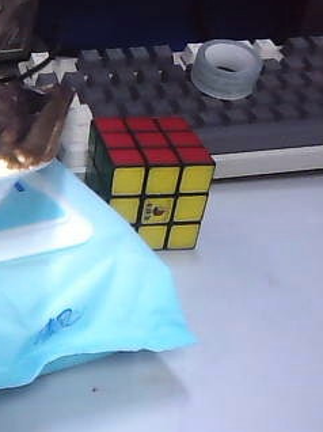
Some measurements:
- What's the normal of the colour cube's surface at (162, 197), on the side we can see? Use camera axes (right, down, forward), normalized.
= (0.23, 0.56, -0.80)
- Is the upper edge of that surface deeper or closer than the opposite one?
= closer
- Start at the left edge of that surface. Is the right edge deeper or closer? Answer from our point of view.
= deeper
